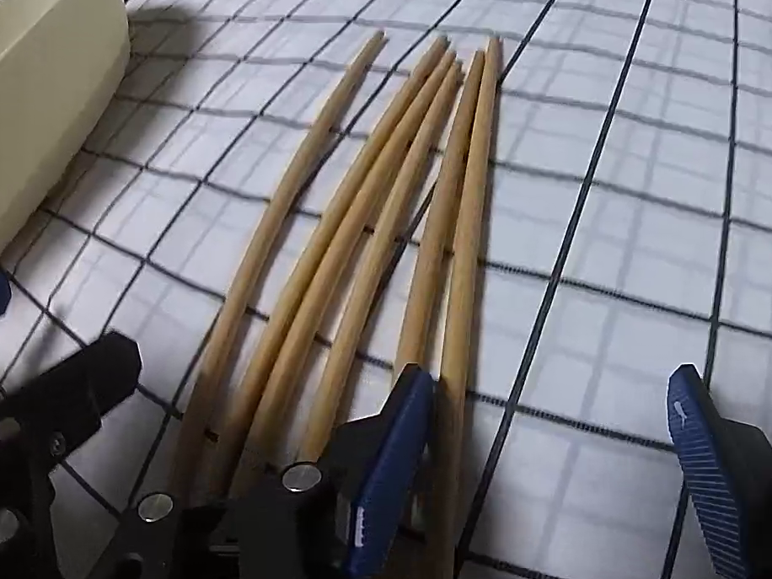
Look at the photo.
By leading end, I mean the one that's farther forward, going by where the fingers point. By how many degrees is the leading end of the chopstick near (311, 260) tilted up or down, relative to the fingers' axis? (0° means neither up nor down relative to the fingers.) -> Up by 41°.
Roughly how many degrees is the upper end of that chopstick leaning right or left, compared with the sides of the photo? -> Right by 27°.
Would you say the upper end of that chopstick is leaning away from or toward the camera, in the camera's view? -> Away.
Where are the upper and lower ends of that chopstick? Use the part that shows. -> (445, 38) and (210, 496)
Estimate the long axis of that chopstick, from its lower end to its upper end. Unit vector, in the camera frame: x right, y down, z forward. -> x=0.37, y=-0.84, z=0.41
